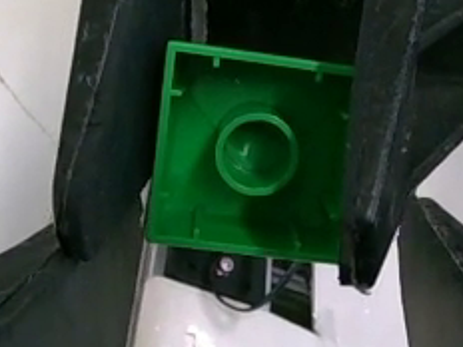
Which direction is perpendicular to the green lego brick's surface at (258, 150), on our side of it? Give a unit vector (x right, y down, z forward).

(-0.08, 0.23, -0.97)

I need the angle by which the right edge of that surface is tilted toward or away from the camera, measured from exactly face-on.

toward the camera by 2°

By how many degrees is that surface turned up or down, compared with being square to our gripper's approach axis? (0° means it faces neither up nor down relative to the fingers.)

up by 41°

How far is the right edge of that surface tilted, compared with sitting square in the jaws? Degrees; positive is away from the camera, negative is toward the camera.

1

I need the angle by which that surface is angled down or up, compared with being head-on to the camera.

down by 12°

